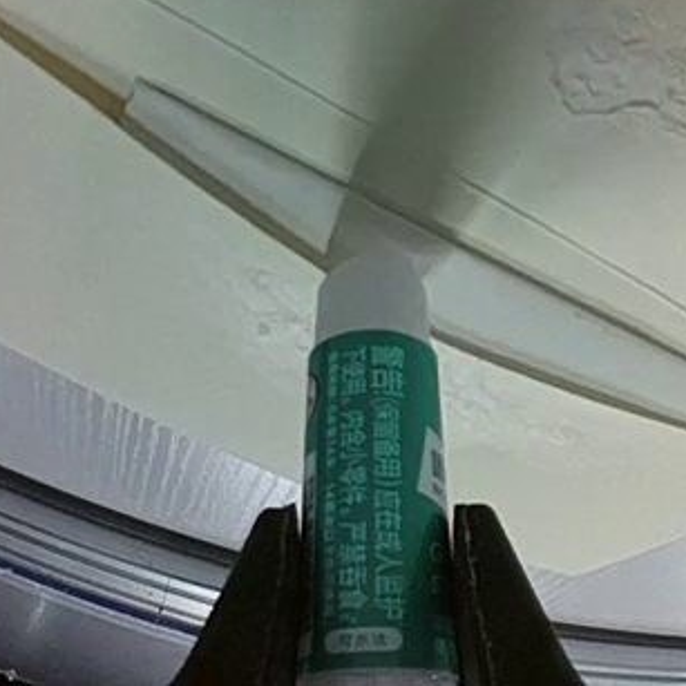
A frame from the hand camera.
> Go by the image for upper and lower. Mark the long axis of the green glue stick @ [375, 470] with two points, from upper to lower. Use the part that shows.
[369, 255] and [381, 685]
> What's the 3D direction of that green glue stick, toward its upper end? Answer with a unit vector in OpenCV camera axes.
[0.01, -0.83, 0.55]
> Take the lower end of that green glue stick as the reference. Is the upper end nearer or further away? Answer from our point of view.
Further away.
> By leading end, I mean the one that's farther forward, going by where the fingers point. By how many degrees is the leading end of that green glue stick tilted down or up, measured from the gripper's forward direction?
16 degrees up.
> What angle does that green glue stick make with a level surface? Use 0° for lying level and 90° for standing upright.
80 degrees.
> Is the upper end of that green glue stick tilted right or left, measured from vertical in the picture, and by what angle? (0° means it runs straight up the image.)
2 degrees left.
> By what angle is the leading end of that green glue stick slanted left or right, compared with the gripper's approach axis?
1 degree left.
